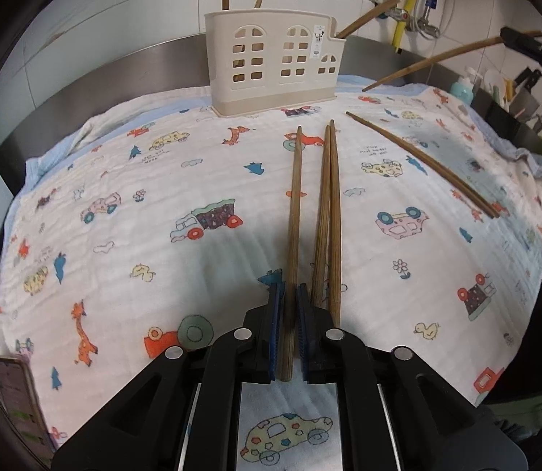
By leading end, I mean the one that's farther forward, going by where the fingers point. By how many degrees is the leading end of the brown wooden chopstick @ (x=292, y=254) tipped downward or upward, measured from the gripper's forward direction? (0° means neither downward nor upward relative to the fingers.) up by 39°
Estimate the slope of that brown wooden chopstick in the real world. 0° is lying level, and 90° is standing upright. 1°
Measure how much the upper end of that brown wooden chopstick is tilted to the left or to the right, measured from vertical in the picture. right by 3°
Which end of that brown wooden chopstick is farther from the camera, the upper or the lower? upper
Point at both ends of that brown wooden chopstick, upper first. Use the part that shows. (x=298, y=126) and (x=285, y=381)
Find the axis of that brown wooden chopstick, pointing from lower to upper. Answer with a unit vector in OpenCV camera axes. x=0.10, y=-0.81, z=0.57
